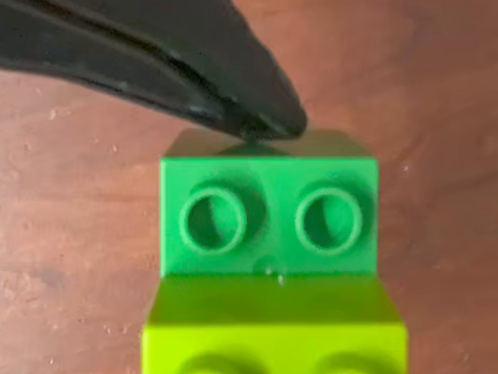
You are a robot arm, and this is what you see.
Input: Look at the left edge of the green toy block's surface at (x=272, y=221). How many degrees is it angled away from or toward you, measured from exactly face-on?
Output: toward by 3°
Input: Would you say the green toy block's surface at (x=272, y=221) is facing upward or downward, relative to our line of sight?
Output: down
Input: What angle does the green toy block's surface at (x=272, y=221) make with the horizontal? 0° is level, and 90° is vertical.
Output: 1°
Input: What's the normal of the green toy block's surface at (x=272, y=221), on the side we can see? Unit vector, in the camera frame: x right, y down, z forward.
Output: x=0.01, y=0.20, z=-0.98
